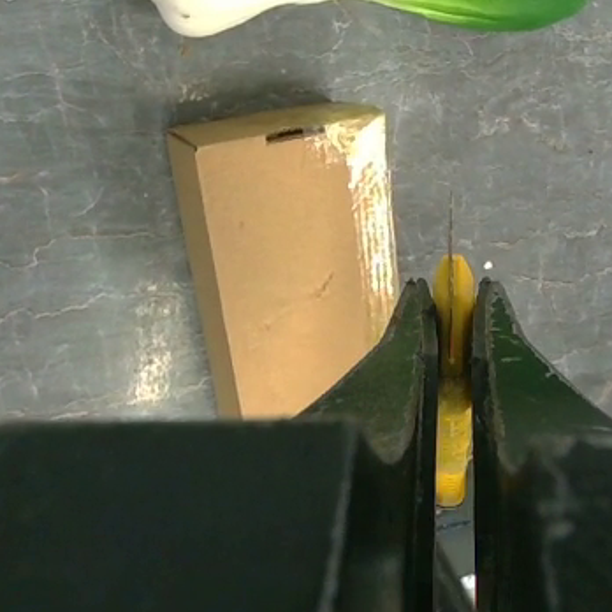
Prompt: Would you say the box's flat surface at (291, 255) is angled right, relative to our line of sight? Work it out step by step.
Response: Normal (right, down, forward): x=0.40, y=0.38, z=-0.84
Result: yes

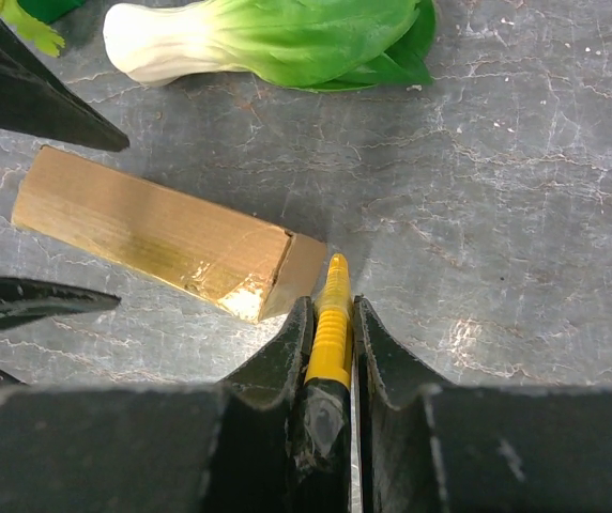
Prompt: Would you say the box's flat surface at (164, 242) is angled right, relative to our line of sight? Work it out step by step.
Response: Normal (right, down, forward): x=-0.25, y=-0.09, z=-0.96
Result: no

